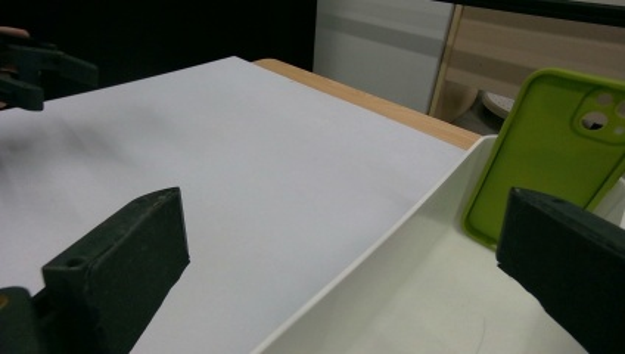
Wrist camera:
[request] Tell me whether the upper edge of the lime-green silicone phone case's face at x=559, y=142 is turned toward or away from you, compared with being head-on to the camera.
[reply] Toward.
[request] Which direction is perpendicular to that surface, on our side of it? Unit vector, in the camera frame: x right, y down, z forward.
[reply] [-0.62, 0.36, -0.69]
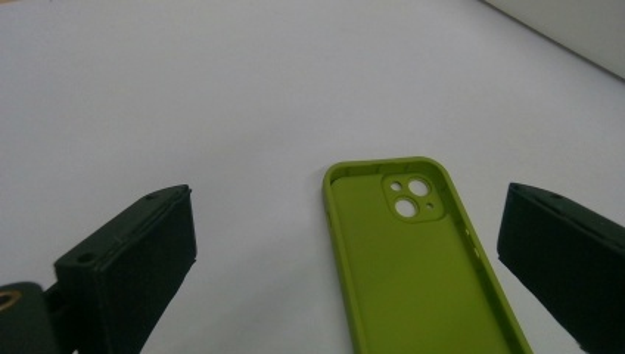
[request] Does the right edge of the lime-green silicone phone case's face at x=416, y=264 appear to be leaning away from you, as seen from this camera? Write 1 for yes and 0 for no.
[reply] 1
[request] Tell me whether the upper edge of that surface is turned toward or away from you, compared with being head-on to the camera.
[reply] Away.
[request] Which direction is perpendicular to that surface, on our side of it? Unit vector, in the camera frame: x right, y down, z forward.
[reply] [0.09, -0.56, -0.82]
